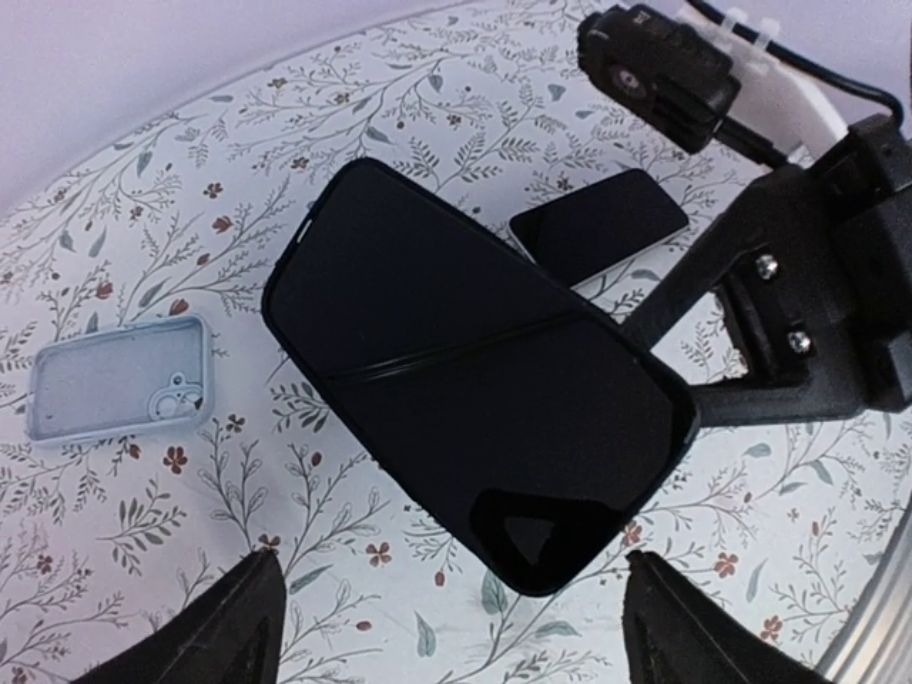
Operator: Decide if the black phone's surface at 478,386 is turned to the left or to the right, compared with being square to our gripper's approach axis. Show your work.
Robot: Normal (right, down, forward): x=-0.46, y=-0.13, z=-0.88
Fingers: x=0.00, y=-0.44, z=0.90
Result: left
